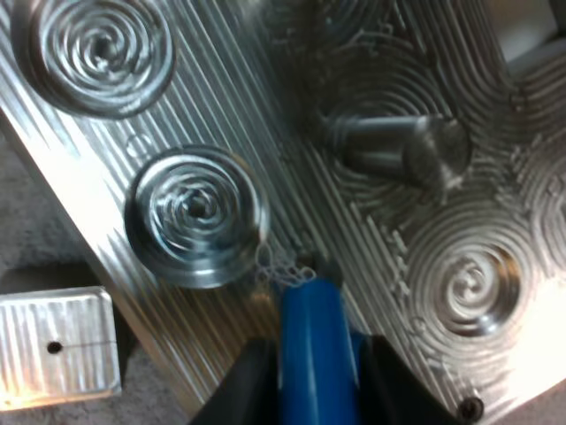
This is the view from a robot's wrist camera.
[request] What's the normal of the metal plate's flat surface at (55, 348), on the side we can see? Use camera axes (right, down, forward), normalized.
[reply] (0.22, 0.15, -0.96)
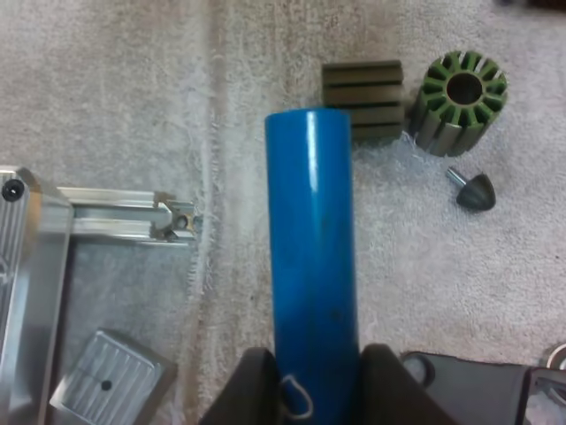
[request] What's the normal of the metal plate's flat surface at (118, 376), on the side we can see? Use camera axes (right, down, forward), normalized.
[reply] (-0.08, -0.23, -0.97)
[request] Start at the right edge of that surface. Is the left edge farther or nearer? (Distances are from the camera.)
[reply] farther
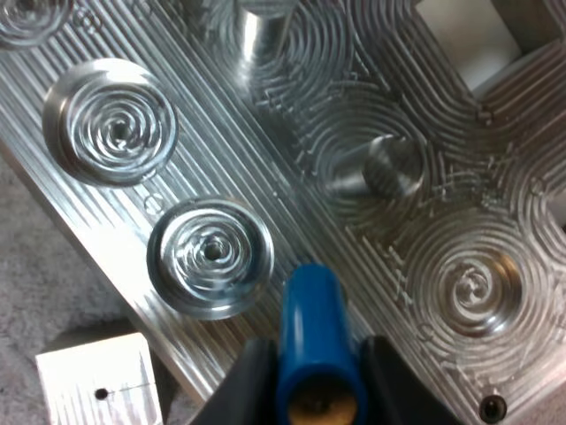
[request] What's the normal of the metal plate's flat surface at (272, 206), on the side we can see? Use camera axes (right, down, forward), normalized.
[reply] (0.10, 0.02, -0.99)
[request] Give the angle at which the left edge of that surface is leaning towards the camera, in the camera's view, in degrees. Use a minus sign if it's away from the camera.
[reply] 5
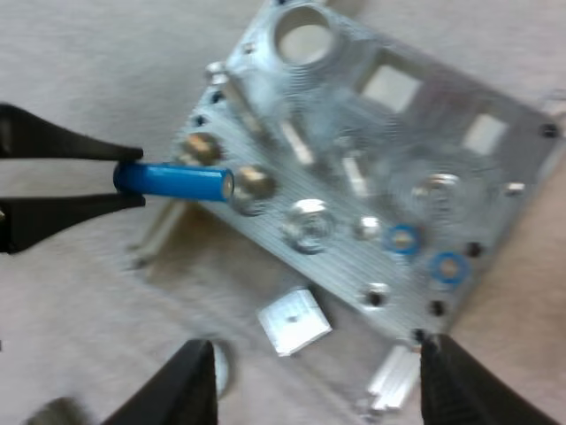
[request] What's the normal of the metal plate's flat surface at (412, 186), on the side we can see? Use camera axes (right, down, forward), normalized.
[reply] (-0.25, -0.24, -0.94)
